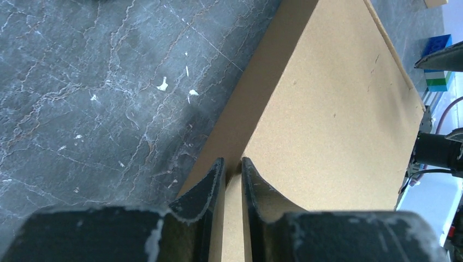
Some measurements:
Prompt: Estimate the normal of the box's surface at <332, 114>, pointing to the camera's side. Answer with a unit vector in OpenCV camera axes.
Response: [0.55, 0.08, -0.83]

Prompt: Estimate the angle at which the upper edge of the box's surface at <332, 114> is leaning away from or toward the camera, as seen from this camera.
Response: Toward the camera by 3 degrees.

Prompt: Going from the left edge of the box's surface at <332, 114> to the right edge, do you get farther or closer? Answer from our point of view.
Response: Farther.

